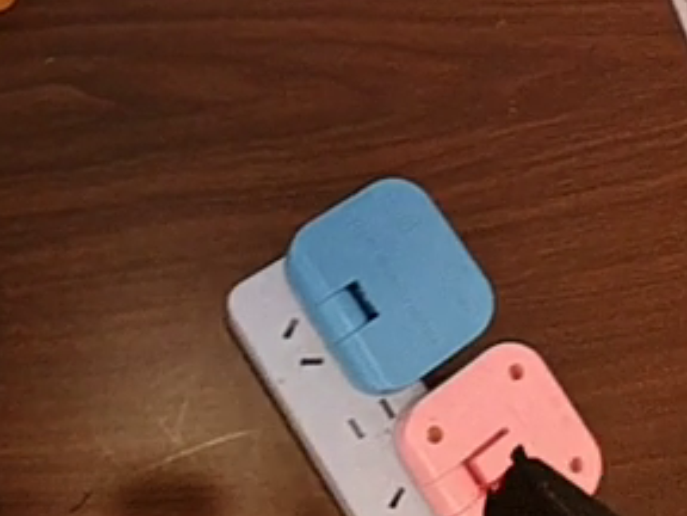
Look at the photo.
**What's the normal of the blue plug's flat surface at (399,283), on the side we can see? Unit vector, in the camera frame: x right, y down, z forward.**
x=0.20, y=-0.27, z=-0.94

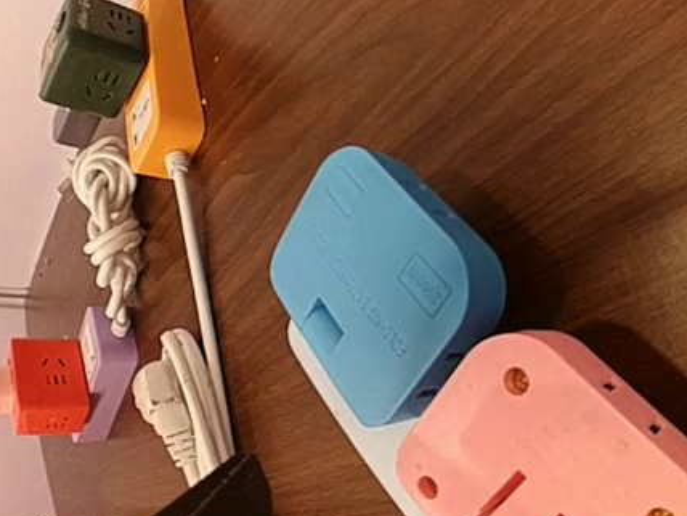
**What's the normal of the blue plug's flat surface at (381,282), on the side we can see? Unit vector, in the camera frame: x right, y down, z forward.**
x=-0.74, y=-0.07, z=-0.67

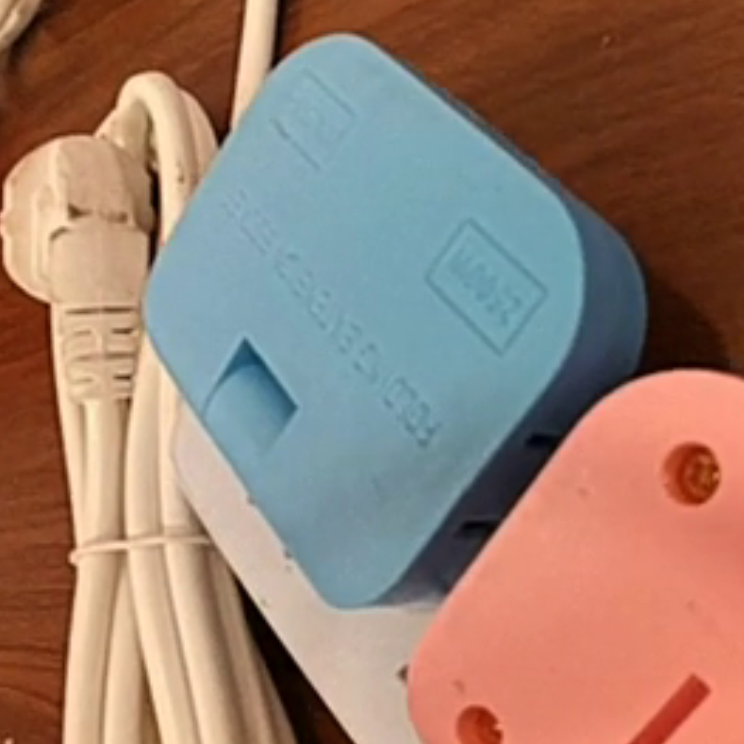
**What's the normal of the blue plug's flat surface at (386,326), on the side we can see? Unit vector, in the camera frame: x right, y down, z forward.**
x=-0.59, y=-0.11, z=-0.80

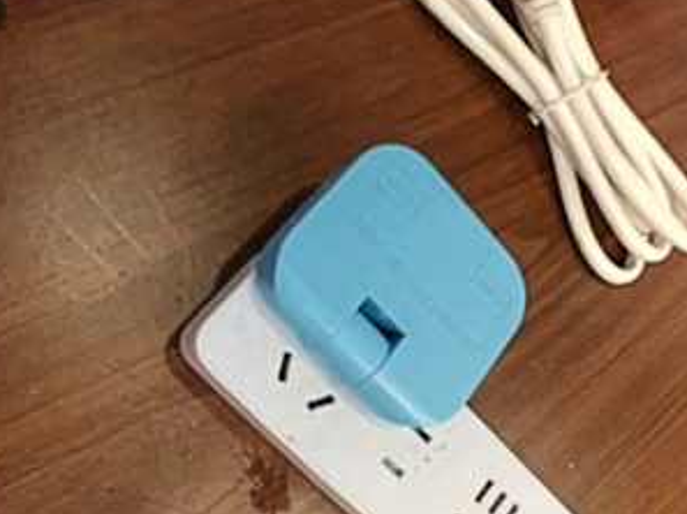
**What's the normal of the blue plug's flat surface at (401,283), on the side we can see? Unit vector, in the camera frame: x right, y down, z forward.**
x=0.42, y=-0.13, z=-0.90

